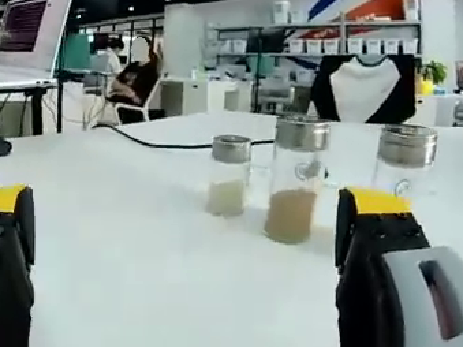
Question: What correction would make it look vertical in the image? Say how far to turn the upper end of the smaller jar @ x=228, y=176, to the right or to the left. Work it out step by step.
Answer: Ends: upper x=231, y=135; lower x=224, y=216
Result: Turn it to the left by 5°

